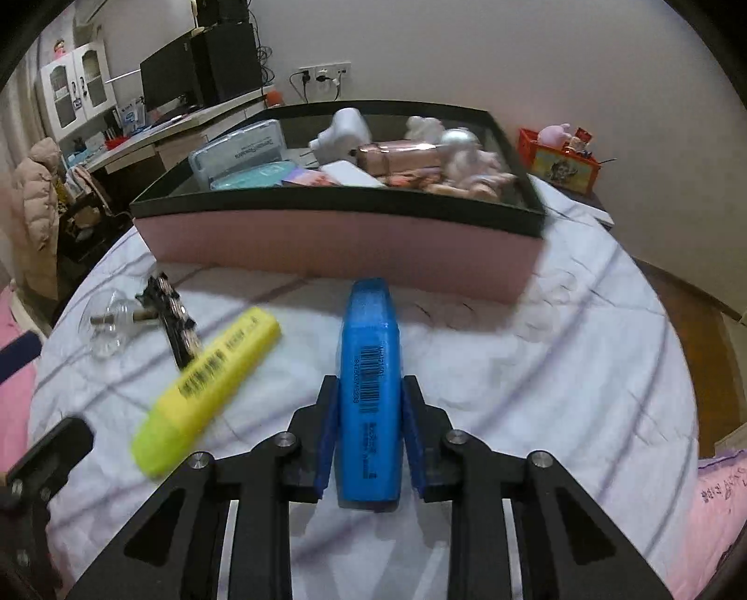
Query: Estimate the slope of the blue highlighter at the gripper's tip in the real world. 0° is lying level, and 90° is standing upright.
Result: 4°
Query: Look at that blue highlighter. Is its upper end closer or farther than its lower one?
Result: farther
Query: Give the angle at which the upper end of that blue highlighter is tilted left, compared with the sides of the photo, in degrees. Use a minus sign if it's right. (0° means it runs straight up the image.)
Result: -1
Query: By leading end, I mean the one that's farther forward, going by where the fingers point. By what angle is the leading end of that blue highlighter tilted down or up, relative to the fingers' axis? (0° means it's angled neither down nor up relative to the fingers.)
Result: 42° up
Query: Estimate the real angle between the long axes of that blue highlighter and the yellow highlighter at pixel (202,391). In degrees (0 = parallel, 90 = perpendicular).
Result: 31°
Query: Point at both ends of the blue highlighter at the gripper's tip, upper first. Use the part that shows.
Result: (371,278) and (369,502)
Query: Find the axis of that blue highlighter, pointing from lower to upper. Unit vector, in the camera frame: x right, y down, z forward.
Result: (0.00, -0.81, 0.58)
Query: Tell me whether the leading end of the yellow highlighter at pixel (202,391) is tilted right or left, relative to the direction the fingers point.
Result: right
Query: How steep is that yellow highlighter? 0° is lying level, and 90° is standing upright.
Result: 3°
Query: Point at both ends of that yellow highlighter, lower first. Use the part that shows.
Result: (140,469) and (271,315)
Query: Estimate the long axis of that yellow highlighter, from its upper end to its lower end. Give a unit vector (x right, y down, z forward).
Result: (-0.51, 0.64, -0.58)
